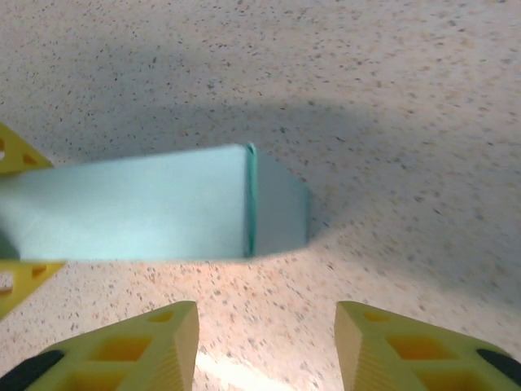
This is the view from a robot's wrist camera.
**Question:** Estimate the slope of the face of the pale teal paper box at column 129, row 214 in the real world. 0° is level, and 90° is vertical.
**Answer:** 5 degrees

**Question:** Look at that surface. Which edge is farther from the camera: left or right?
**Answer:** the left edge

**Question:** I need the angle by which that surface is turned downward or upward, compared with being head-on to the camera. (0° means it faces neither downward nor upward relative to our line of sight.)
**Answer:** 4 degrees upward

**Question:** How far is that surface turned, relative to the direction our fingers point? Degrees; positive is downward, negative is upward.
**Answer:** -32

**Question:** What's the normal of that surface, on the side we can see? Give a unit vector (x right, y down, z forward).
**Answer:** x=-0.27, y=-0.11, z=-0.96

